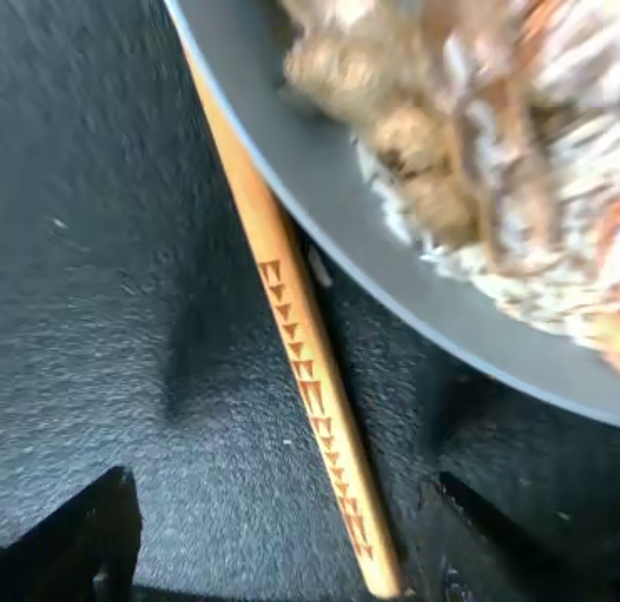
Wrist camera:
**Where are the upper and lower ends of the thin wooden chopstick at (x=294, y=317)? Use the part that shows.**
(x=196, y=47) and (x=396, y=597)

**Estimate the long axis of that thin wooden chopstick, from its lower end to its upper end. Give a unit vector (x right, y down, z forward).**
(-0.31, -0.89, -0.33)

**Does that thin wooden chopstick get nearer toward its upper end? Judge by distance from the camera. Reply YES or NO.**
YES

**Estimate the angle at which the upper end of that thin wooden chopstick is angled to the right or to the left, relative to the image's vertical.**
20° left

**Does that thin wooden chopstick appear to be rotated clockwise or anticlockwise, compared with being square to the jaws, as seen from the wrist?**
anticlockwise

